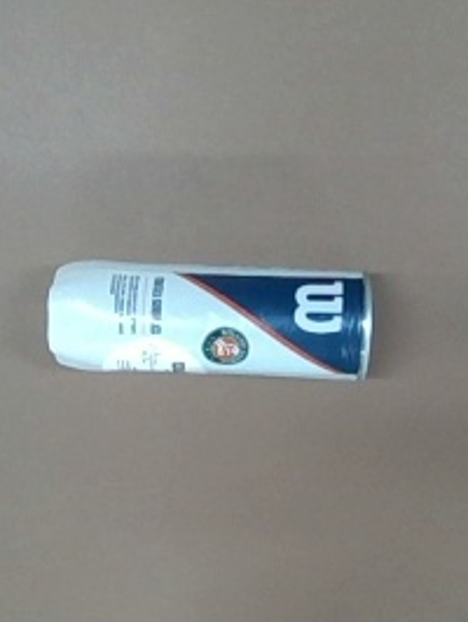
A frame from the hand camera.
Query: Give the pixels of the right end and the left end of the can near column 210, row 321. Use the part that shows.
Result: column 371, row 332 and column 47, row 311
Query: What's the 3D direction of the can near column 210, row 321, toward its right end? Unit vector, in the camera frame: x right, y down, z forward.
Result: [1.00, 0.07, 0.01]
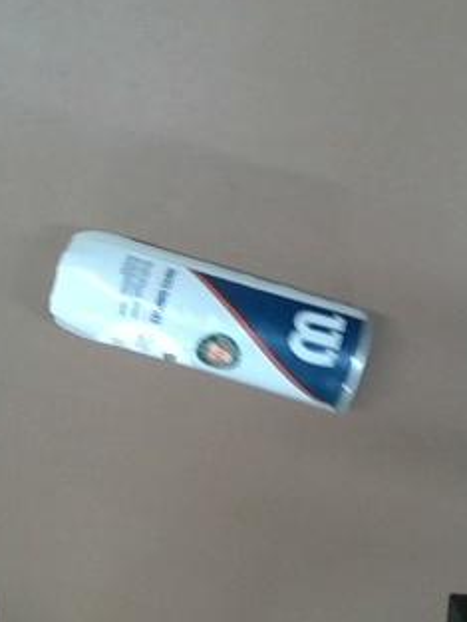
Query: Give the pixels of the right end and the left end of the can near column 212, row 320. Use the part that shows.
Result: column 361, row 374 and column 58, row 264
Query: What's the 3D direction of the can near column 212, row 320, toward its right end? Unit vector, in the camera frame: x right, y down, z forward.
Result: [0.94, 0.34, 0.03]
